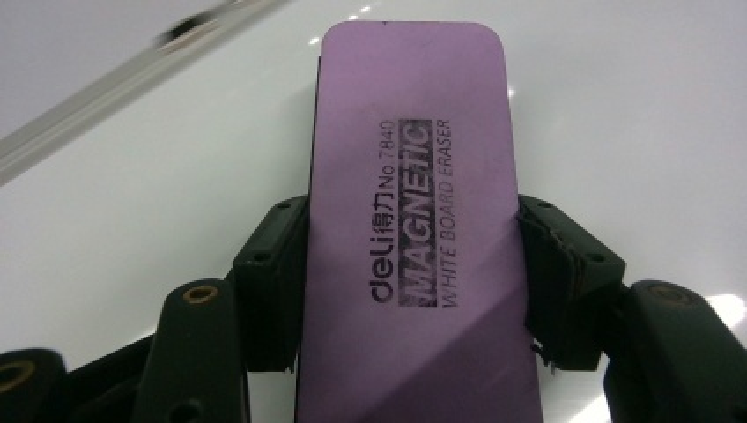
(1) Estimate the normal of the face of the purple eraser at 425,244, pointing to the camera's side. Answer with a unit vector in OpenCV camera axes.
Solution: (0.01, -0.32, -0.95)
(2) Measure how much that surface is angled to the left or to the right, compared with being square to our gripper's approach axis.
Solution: 0°.
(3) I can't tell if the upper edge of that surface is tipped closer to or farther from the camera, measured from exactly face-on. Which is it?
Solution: Farther.
